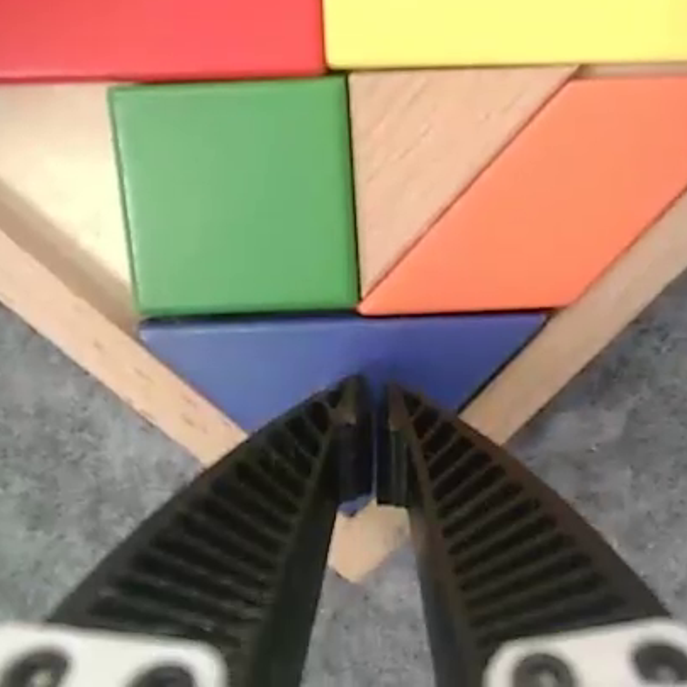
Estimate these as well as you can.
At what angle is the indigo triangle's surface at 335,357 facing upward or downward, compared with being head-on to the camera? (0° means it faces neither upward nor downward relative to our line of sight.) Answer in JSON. {"direction": "down", "degrees": 22}
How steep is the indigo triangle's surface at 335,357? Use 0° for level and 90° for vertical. 3°
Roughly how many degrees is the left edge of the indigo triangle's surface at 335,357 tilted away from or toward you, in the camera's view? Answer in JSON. {"direction": "away", "degrees": 5}
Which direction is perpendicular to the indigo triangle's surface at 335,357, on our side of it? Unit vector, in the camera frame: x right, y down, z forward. [-0.06, 0.36, -0.93]
